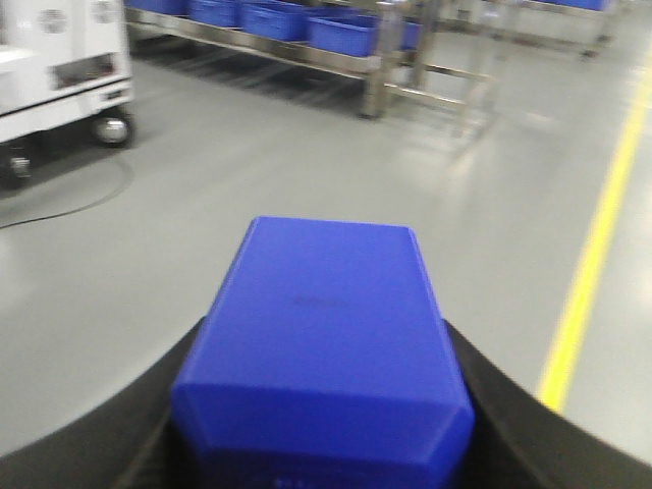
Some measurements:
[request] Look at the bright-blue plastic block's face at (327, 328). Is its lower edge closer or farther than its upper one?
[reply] closer
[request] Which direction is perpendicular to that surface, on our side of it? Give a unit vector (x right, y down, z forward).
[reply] x=0.05, y=-0.87, z=-0.49
